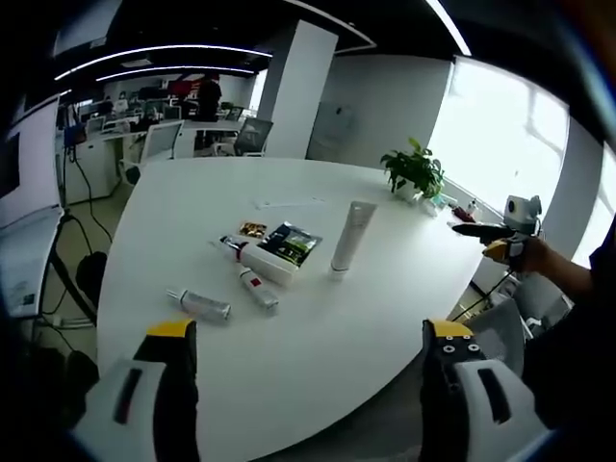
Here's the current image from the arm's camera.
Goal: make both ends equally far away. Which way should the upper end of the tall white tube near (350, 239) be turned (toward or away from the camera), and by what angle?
turn it 29° away from the camera

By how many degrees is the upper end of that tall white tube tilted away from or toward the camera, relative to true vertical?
3° away from the camera

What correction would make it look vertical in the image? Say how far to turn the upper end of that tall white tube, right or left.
turn it 22° left

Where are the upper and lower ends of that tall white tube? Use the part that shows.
(365, 200) and (334, 277)

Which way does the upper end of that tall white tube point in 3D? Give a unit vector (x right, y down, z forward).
(0.23, -0.84, -0.49)

